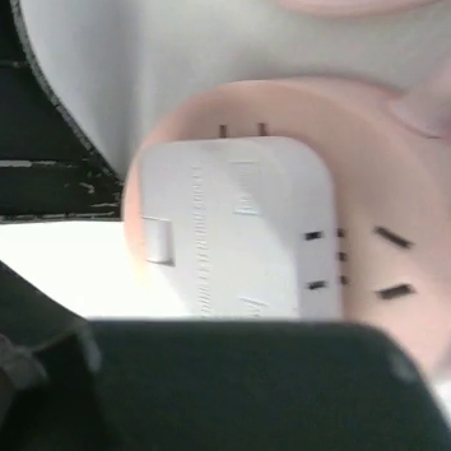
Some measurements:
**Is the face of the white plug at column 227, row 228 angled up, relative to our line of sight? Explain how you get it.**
Normal (right, down, forward): [-0.65, 0.14, -0.75]
Result: no

